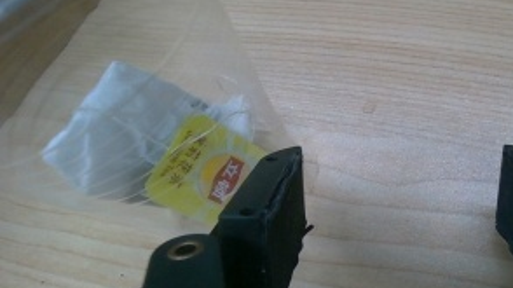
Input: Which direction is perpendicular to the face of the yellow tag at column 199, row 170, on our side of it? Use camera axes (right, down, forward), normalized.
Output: (0.35, 0.02, -0.94)
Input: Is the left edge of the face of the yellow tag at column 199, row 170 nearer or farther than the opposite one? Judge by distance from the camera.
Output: nearer
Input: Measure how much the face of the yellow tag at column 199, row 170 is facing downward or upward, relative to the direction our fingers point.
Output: 16° up
